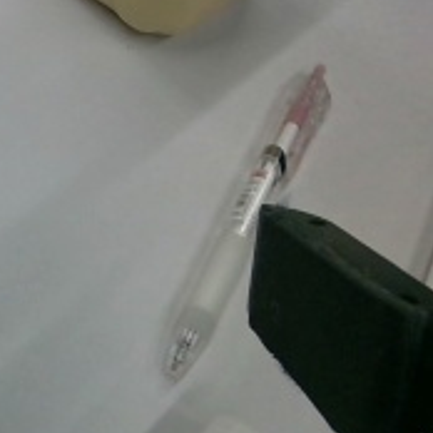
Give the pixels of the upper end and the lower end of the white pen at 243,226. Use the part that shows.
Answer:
329,68 and 163,372
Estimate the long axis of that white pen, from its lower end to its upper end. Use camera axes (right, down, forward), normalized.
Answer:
[0.41, -0.74, 0.53]
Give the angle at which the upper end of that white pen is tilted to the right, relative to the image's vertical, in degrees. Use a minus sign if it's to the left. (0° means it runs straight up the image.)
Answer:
29
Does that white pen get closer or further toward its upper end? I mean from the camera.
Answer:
further
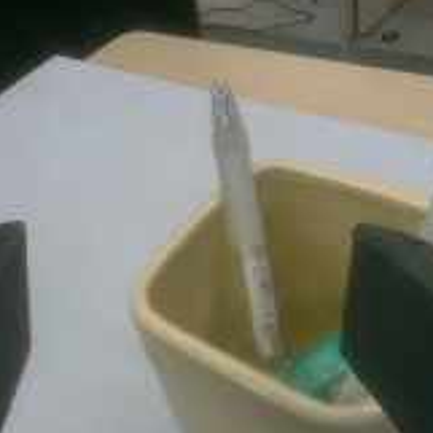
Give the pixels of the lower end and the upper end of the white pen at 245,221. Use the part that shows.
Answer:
273,362 and 217,81
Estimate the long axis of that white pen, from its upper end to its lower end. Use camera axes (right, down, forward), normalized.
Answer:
[0.20, 0.97, 0.14]
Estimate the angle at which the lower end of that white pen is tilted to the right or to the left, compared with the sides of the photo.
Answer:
11 deg right
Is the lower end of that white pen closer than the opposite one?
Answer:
no
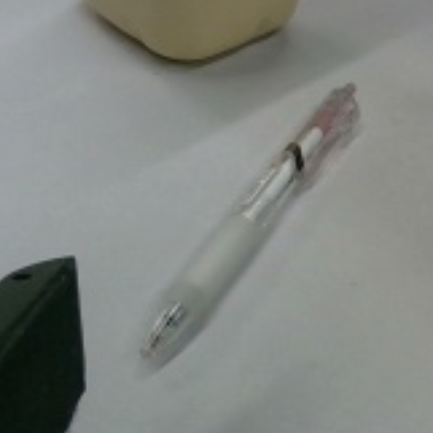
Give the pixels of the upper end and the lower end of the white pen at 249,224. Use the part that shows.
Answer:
355,88 and 145,358
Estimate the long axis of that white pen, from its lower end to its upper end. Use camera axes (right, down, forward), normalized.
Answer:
[0.53, -0.63, 0.57]
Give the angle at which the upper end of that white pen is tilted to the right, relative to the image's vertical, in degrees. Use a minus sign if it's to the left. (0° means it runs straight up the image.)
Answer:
38
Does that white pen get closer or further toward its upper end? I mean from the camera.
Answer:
further
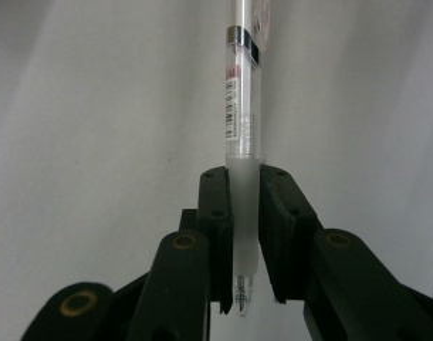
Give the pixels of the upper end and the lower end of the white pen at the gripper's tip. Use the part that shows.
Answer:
241,0 and 246,314
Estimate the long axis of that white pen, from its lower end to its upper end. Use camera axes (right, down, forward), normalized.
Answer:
[-0.02, -1.00, -0.06]
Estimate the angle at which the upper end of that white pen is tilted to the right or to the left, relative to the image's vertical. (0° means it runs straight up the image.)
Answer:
1 deg left
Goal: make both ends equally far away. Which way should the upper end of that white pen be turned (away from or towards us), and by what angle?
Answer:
turn it 2 deg away from us
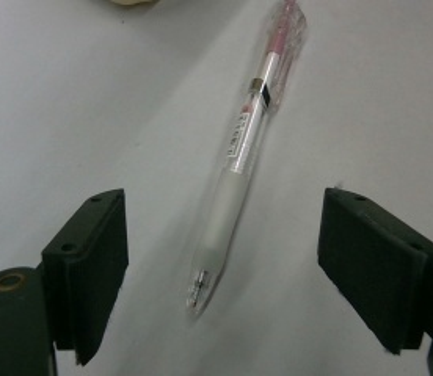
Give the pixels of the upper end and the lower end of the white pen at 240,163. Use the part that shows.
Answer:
295,1 and 189,311
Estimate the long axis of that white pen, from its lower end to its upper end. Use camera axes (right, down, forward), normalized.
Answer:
[0.32, -0.92, 0.22]
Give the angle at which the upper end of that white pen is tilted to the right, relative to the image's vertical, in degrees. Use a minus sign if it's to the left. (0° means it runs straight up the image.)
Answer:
19
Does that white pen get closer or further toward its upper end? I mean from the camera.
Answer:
further
